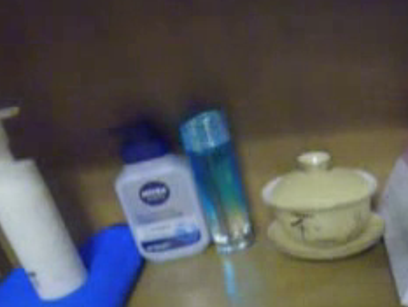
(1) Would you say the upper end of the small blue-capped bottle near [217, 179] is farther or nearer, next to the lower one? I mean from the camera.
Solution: nearer
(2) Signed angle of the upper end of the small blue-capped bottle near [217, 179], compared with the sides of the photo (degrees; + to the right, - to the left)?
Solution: -15
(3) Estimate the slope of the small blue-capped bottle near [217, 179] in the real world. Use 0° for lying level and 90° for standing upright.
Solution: 84°
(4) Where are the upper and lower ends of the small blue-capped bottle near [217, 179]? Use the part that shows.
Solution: [198, 110] and [236, 249]
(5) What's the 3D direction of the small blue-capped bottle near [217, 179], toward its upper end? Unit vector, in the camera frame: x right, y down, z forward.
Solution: [-0.22, -0.89, -0.40]
